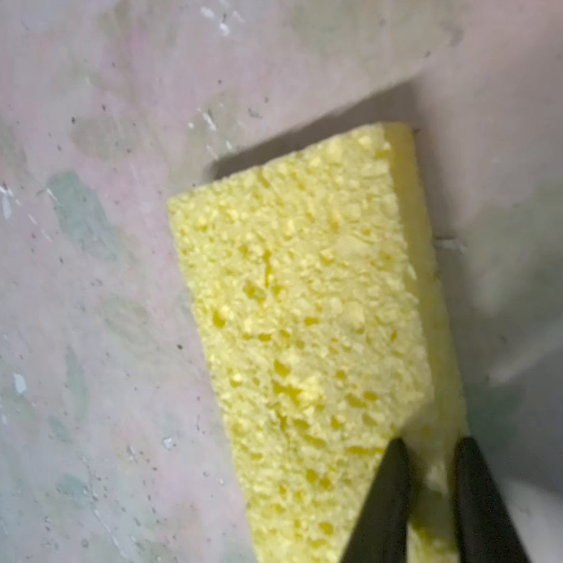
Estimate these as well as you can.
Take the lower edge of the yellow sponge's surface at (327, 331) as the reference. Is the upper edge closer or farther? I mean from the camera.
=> Closer.
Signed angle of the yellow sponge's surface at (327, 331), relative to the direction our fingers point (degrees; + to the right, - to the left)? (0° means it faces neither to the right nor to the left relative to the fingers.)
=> -24
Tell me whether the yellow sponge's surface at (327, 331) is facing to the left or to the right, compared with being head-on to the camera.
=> Left.
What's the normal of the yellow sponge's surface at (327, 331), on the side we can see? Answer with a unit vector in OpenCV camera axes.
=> [-0.68, 0.20, -0.70]
